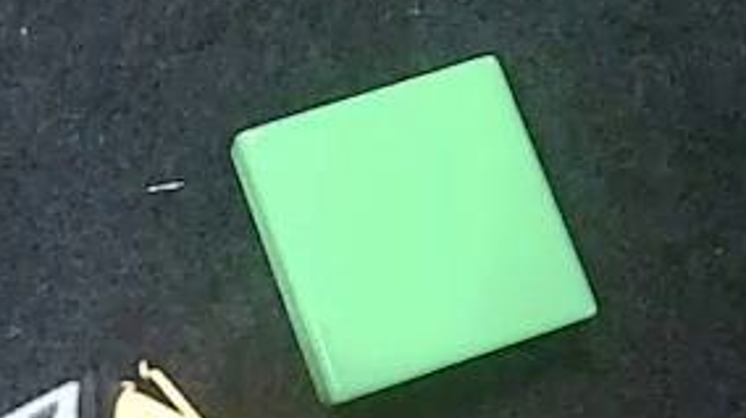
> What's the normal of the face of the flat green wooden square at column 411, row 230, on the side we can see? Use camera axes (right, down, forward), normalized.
[0.21, -0.18, -0.96]
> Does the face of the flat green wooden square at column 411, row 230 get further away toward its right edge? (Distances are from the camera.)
Yes.
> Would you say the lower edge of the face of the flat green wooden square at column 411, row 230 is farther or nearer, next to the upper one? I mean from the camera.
Nearer.
